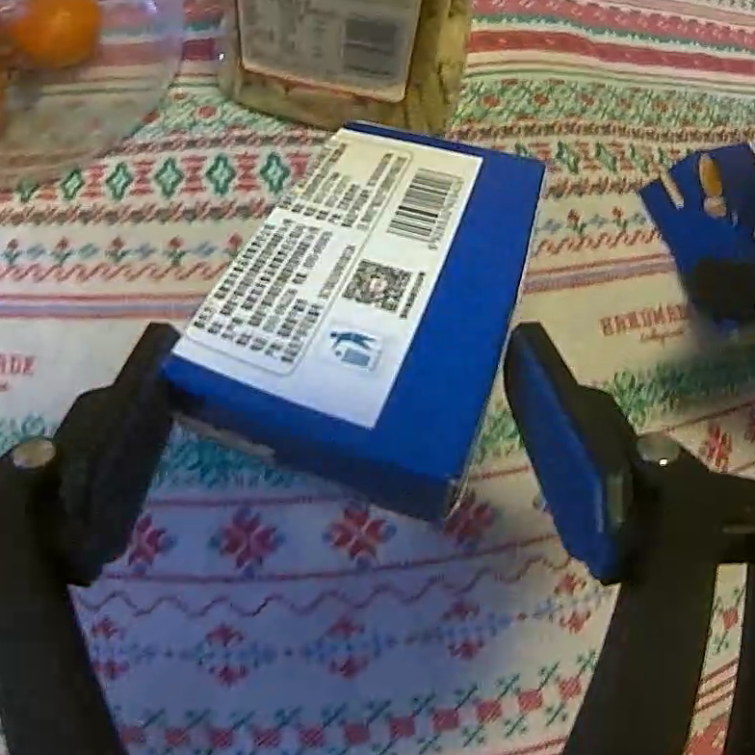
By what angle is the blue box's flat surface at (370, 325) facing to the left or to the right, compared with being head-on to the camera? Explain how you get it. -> Normal (right, down, forward): x=0.04, y=-0.54, z=-0.84
Result: right by 2°
